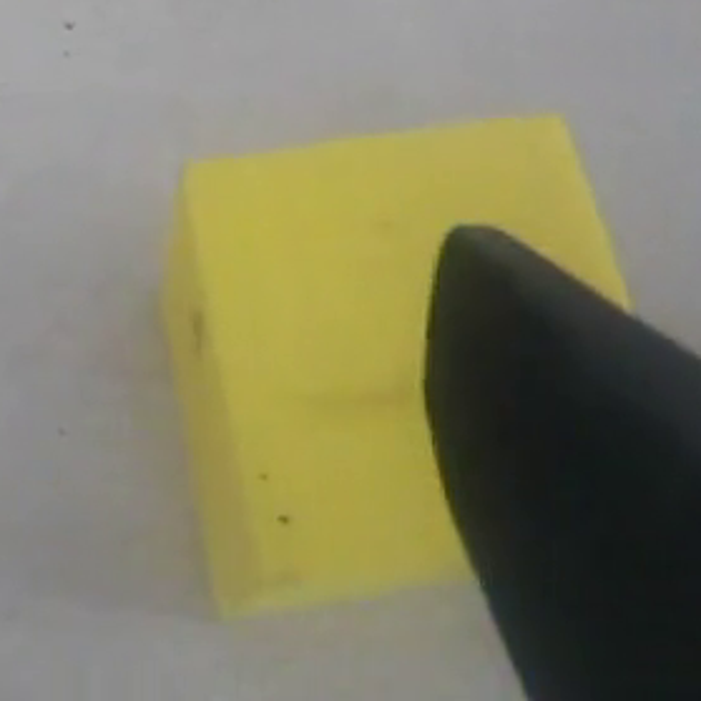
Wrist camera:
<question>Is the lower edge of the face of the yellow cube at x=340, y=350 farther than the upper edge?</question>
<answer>No</answer>
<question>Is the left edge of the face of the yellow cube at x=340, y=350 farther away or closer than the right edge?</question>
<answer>Closer</answer>
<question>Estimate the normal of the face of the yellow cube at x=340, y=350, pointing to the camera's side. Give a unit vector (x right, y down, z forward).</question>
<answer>[0.20, -0.27, -0.94]</answer>
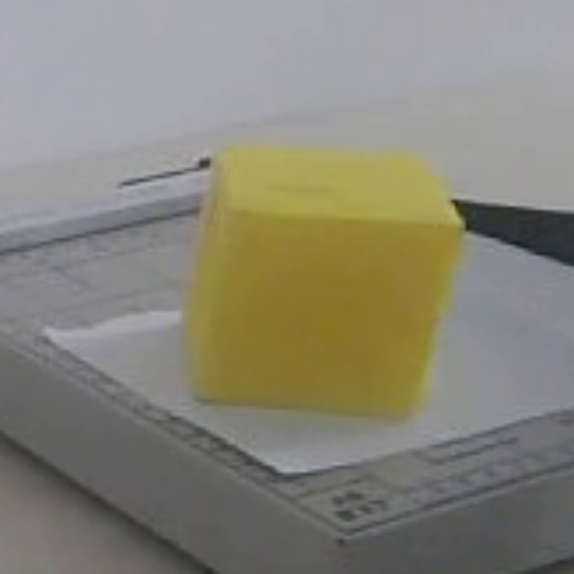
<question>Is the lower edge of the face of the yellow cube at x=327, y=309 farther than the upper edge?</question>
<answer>Yes</answer>
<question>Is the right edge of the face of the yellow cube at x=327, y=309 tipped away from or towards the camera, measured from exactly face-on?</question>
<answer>Away from the camera</answer>
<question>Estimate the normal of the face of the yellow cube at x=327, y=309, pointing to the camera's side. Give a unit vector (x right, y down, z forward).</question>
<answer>[0.12, 0.38, -0.92]</answer>
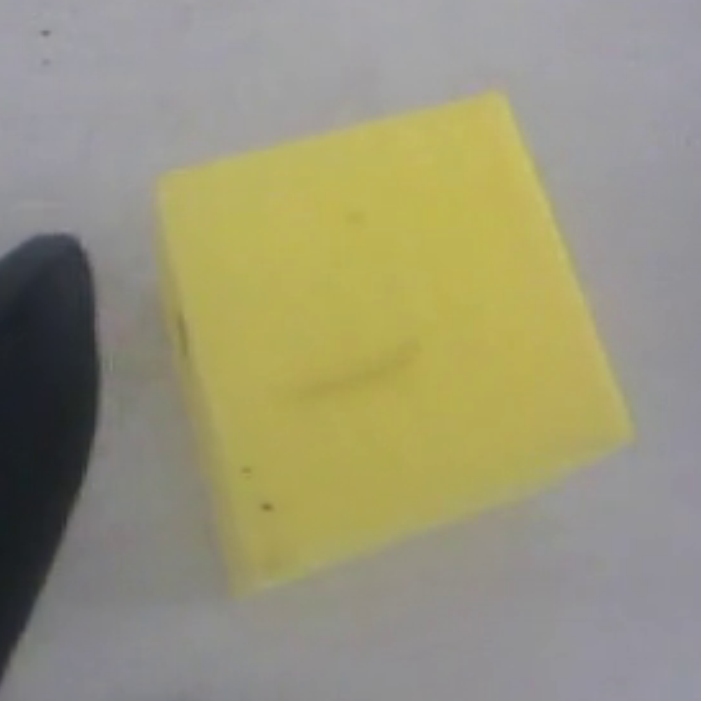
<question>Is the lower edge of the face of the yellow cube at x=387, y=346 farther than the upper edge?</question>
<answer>No</answer>
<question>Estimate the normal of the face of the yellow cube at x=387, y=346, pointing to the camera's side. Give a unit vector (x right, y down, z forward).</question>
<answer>[0.10, -0.22, -0.97]</answer>
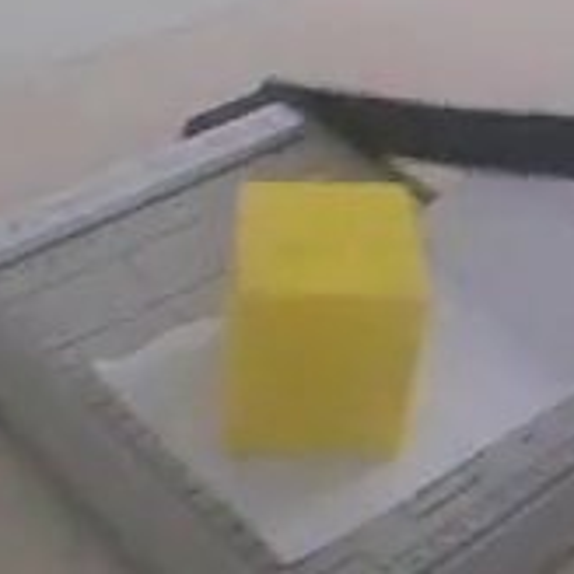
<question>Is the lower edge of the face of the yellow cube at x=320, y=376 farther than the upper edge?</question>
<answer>Yes</answer>
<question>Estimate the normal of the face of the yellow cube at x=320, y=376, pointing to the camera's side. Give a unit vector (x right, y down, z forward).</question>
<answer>[0.06, 0.61, -0.79]</answer>
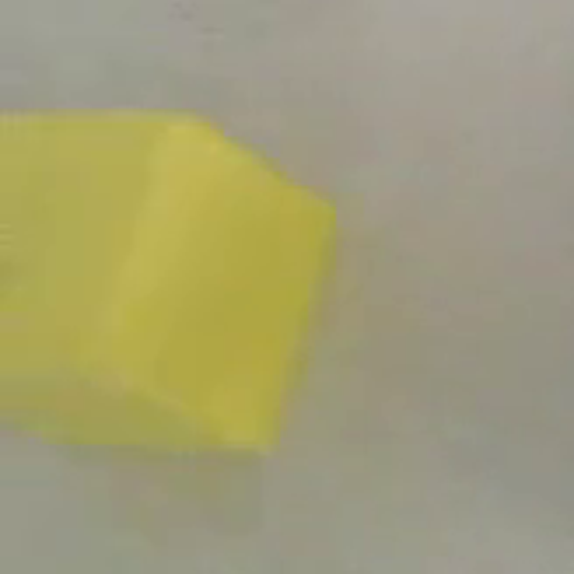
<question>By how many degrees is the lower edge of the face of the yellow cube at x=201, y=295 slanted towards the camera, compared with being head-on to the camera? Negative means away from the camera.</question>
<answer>-2</answer>
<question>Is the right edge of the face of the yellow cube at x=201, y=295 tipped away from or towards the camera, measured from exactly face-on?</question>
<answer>Away from the camera</answer>
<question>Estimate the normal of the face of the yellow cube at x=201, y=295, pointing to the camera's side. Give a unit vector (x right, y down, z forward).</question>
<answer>[0.77, 0.02, -0.63]</answer>
